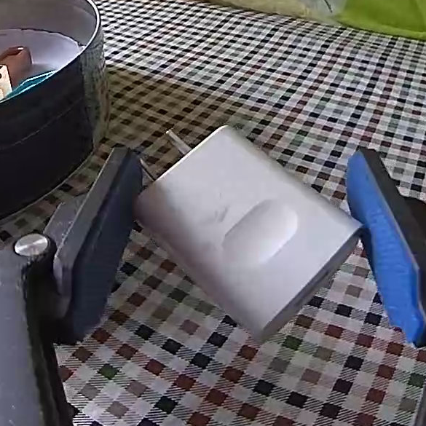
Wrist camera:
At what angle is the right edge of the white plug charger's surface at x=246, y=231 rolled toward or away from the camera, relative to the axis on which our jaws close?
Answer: 10 degrees toward
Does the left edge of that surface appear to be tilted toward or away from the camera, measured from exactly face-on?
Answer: Away
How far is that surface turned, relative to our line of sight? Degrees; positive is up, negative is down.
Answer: 19
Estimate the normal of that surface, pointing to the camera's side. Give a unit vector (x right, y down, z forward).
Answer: (-0.22, -0.36, -0.91)
